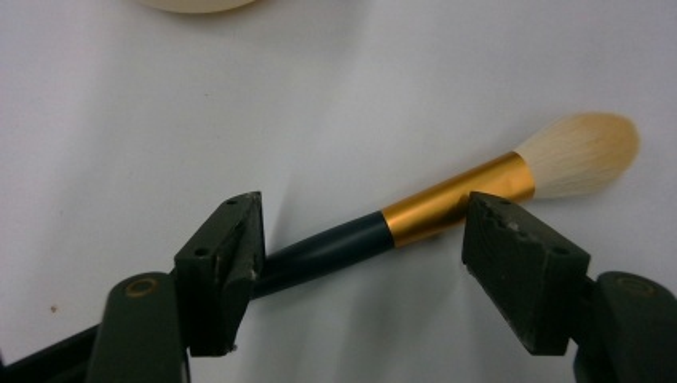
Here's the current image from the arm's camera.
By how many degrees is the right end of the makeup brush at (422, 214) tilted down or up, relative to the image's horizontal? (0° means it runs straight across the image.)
Up by 22°.

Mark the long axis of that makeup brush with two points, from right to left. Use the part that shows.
(635, 129) and (250, 282)

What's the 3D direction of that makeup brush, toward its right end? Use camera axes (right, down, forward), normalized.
x=0.93, y=-0.37, z=-0.04

